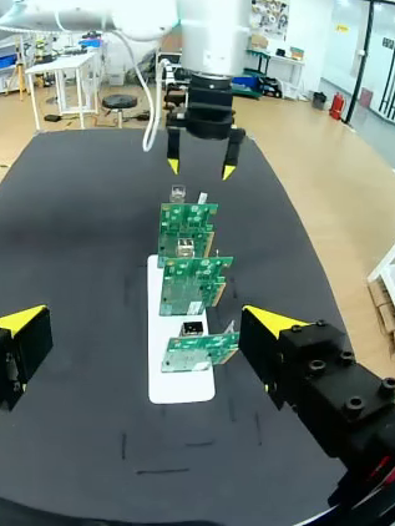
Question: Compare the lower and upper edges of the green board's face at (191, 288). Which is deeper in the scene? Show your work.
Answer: Normal (right, down, forward): [0.10, 0.81, -0.58]
Result: the lower edge

